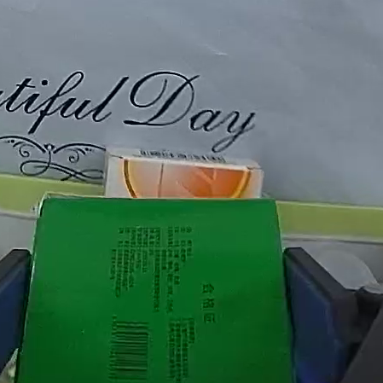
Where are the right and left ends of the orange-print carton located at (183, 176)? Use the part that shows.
(261, 181) and (105, 171)
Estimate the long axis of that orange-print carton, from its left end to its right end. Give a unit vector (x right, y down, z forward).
x=0.98, y=0.06, z=0.19
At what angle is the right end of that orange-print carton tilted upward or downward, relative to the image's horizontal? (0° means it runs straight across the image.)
4 degrees downward
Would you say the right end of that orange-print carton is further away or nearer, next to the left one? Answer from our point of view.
further away
